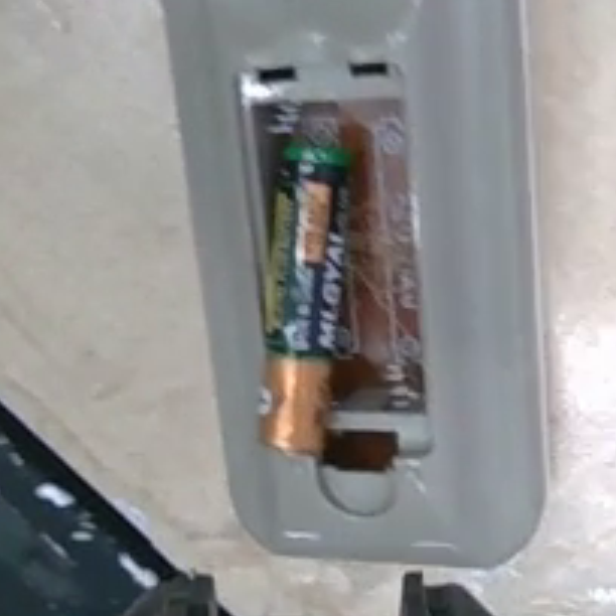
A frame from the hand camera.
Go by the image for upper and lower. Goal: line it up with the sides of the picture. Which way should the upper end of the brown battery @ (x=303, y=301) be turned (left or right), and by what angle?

turn it left by 3°

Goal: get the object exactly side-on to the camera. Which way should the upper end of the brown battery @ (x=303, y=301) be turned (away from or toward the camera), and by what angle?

turn it away from the camera by 4°

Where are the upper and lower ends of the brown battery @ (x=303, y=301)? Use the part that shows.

(x=311, y=144) and (x=295, y=456)

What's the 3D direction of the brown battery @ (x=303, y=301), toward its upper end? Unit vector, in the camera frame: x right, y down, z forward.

[0.05, -1.00, -0.07]

